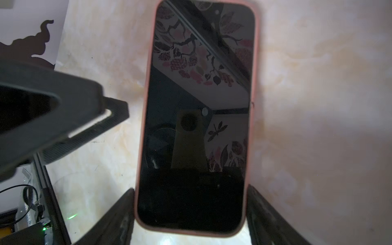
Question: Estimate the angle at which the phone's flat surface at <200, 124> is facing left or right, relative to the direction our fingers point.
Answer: 4° left

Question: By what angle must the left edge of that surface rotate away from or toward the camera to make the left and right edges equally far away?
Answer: 0°

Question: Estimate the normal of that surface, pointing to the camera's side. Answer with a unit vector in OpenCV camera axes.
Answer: x=-0.03, y=-0.06, z=-1.00

